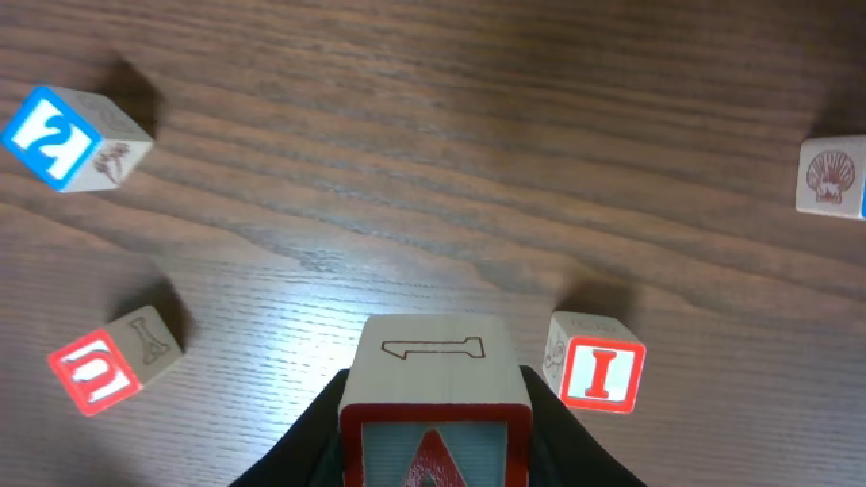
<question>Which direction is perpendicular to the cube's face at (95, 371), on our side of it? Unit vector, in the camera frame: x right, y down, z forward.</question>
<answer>[-0.03, 0.17, -0.99]</answer>
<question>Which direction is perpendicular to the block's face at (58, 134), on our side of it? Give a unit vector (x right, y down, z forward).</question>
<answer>[-0.03, 0.19, -0.98]</answer>
